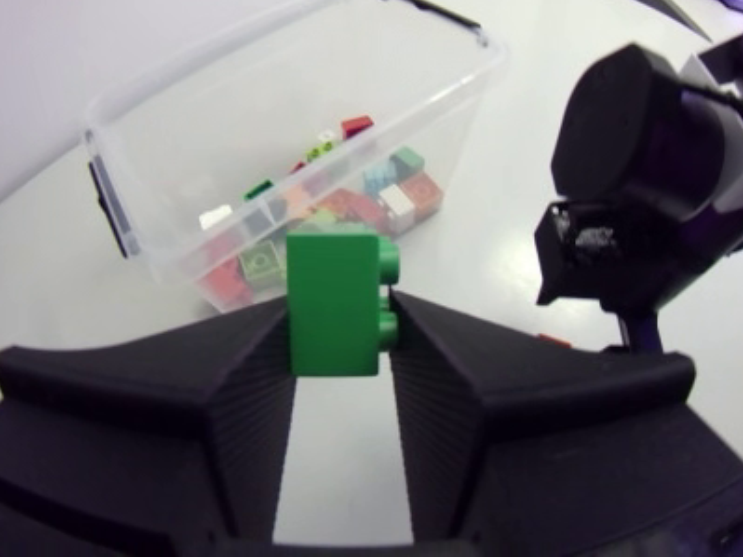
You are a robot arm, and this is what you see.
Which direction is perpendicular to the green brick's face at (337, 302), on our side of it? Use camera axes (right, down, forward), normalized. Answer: (0.10, 0.19, -0.98)
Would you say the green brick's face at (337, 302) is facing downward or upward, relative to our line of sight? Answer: downward
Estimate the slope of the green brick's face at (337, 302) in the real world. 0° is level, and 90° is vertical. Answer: 39 degrees
